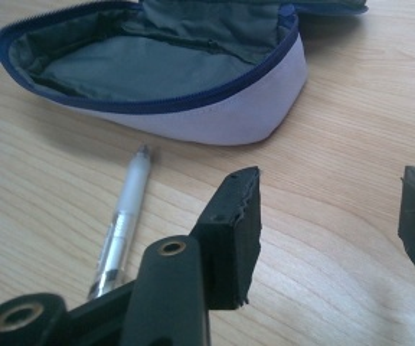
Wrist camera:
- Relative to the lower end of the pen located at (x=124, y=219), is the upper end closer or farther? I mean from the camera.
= Farther
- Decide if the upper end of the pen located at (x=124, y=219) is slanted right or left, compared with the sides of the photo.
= Right
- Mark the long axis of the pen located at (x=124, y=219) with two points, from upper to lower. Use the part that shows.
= (x=145, y=146) and (x=101, y=300)
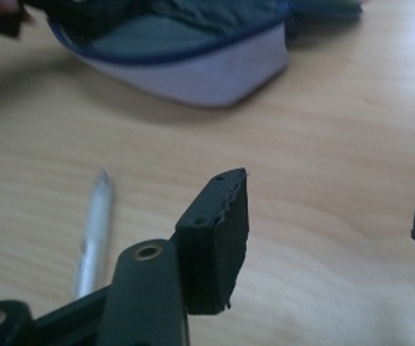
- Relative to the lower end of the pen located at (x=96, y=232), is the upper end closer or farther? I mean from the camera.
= Farther
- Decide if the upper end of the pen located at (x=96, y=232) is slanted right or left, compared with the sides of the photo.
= Right
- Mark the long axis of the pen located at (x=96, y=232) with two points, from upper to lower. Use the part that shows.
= (x=105, y=171) and (x=86, y=298)
